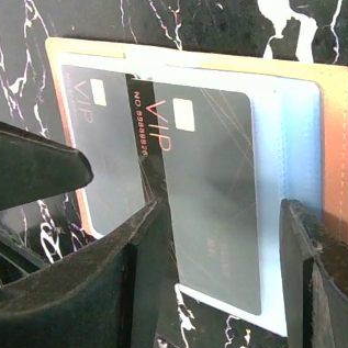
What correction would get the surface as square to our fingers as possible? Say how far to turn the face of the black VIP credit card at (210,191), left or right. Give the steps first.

Normal (right, down, forward): [-0.72, 0.35, -0.60]
Fingers: [0.08, -0.79, 0.61]
Result: Turn it 42 degrees right.

